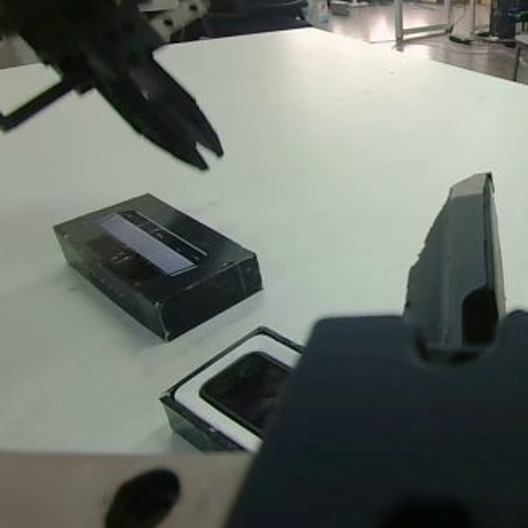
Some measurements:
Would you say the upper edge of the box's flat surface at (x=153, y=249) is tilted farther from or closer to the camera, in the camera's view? farther
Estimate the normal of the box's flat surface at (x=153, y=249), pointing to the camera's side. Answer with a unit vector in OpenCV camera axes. [-0.17, -0.80, -0.57]
